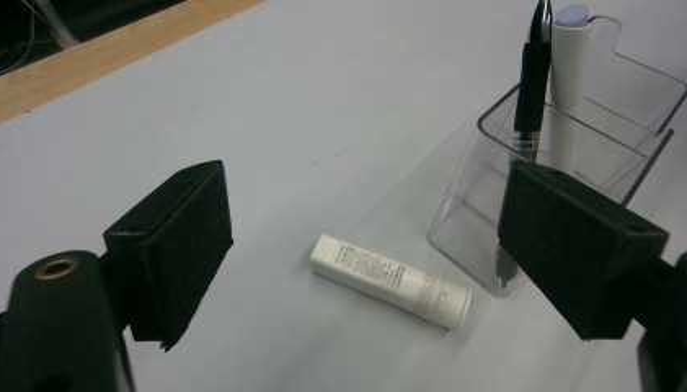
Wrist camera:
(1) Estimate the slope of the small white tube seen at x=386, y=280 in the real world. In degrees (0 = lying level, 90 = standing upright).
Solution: 2°
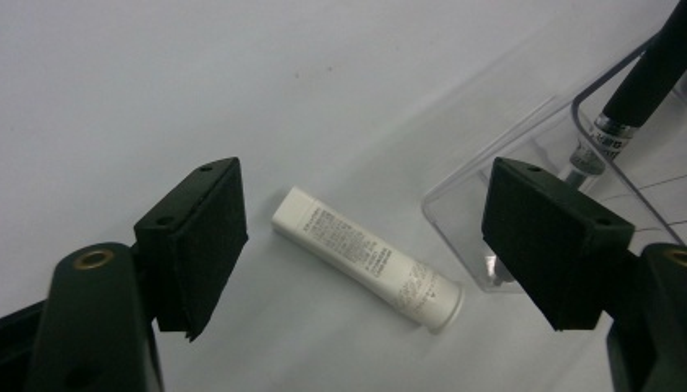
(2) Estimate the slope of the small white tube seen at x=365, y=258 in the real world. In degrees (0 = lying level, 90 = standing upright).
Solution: 2°
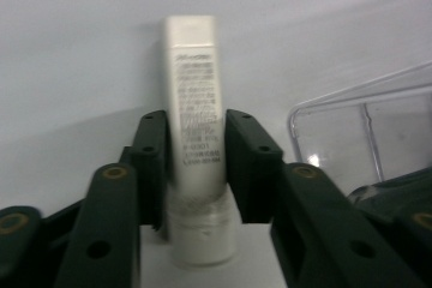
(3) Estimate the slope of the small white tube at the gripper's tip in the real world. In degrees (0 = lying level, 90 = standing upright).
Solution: 0°
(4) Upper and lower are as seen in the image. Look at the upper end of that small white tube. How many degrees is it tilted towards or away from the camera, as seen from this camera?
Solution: Towards by 1°
